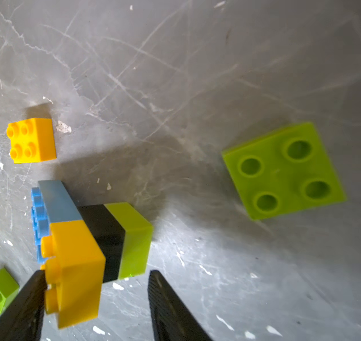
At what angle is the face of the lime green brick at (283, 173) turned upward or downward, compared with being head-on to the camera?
10 degrees down.
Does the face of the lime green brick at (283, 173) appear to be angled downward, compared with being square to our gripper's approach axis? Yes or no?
No.
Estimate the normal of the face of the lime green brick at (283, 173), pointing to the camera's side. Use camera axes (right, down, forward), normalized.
x=-0.05, y=0.15, z=-0.99
